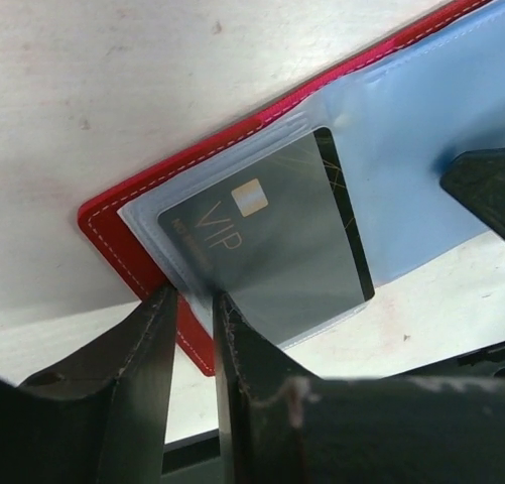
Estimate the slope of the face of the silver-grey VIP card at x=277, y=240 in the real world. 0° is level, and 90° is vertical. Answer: 4 degrees.
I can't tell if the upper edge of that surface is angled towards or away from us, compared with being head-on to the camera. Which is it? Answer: Towards us.
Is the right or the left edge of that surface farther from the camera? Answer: The right edge.
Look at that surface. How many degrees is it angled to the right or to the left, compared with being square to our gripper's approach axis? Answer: To the right by 19 degrees.
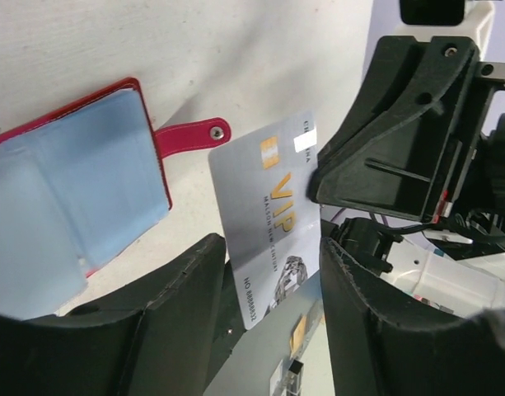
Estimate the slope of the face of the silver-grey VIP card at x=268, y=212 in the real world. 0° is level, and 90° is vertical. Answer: 23 degrees.
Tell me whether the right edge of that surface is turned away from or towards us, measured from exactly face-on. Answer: Away from us.
